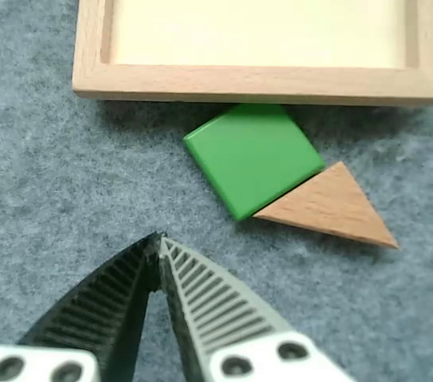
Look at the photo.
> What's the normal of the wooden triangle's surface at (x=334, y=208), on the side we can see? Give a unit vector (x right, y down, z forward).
(0.05, -0.07, -1.00)
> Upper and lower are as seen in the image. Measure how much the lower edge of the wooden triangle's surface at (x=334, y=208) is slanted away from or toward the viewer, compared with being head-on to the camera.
toward the viewer by 2°
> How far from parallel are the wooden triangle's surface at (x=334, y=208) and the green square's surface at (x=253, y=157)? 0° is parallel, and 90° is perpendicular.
2°
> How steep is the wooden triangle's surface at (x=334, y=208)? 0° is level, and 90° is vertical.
3°
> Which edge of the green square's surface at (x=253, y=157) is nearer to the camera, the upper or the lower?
the lower edge
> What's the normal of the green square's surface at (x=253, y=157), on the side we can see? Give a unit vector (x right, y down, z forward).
(0.02, -0.08, -1.00)
